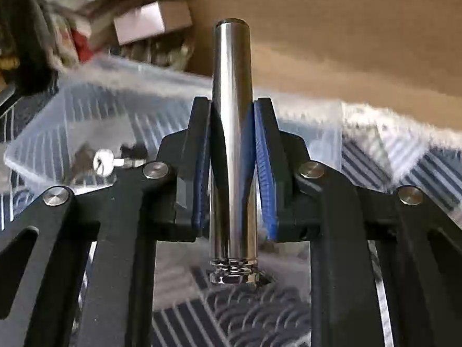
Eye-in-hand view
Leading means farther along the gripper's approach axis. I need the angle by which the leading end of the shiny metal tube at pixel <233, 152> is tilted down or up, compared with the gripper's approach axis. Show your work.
Ends: upper <234, 19>; lower <232, 283>
Axis, lower to upper (right, down, forward): (0.01, -0.99, 0.12)
Fingers: (0.00, -0.65, 0.76)
Result: up by 43 degrees

